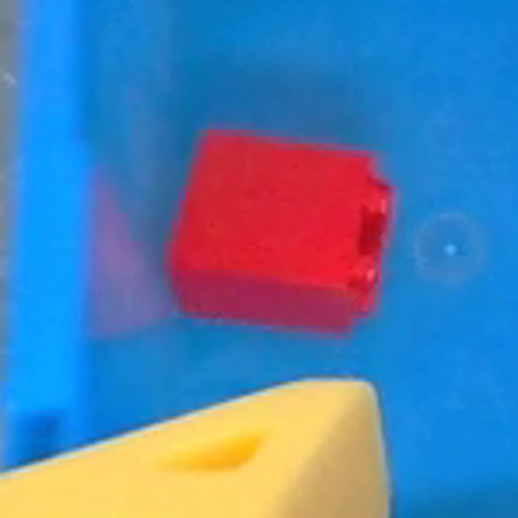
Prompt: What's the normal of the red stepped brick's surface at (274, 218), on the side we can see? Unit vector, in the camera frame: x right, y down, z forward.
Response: (-0.07, -0.23, -0.97)

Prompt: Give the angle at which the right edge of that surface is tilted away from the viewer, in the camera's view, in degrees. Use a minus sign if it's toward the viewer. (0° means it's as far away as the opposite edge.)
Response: -4

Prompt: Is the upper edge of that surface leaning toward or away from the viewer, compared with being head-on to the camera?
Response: Away

